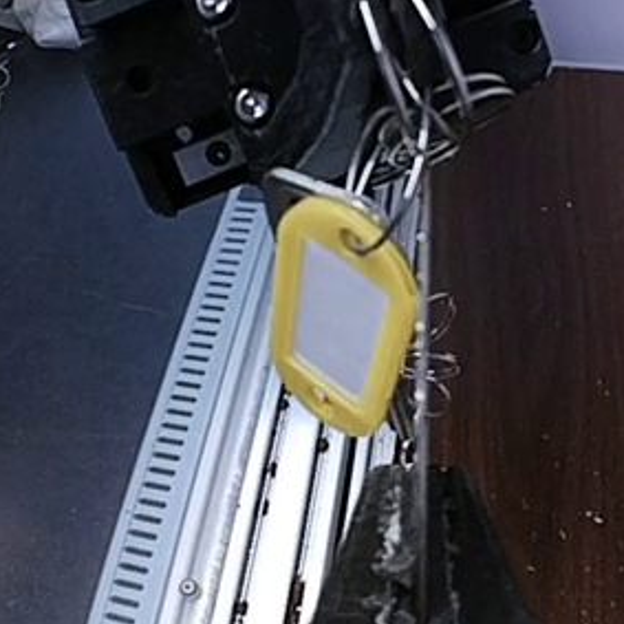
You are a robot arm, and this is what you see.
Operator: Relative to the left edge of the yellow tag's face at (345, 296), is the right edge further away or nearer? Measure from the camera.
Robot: nearer
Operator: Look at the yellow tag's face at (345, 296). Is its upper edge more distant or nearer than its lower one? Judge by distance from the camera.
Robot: nearer
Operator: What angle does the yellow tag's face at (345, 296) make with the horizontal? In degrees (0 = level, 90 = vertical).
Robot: 68 deg
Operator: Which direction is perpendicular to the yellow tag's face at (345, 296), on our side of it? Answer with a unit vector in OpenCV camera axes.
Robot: x=-0.77, y=0.27, z=-0.58
